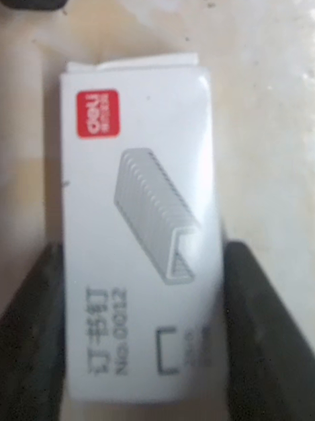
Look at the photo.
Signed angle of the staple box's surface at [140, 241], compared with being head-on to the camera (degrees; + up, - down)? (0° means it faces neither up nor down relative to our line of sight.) -16
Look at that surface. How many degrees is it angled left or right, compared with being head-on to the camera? Left by 4 degrees
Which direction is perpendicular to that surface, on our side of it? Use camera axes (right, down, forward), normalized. [-0.03, 0.22, -0.98]
